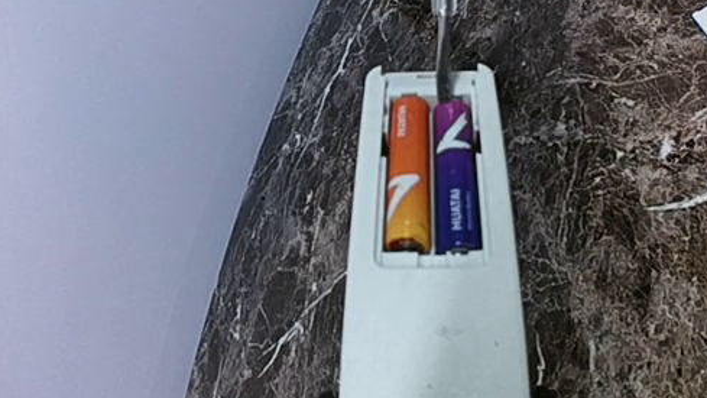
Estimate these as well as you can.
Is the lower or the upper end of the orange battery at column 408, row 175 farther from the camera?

The upper end

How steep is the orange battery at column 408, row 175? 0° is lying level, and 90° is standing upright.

3 degrees

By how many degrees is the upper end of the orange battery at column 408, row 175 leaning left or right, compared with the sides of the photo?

2 degrees right

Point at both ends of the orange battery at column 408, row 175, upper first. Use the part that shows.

column 410, row 97 and column 406, row 252

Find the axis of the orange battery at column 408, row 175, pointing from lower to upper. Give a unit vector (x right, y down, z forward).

[0.09, -0.83, 0.55]

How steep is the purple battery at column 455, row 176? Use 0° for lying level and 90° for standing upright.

3 degrees

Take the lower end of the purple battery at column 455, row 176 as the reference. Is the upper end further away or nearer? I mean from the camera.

Further away

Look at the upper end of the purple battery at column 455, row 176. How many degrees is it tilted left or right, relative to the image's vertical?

2 degrees left

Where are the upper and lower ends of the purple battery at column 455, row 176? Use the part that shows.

column 451, row 100 and column 458, row 253

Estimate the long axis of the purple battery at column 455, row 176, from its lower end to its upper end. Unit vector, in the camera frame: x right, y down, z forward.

[0.09, -0.83, 0.55]

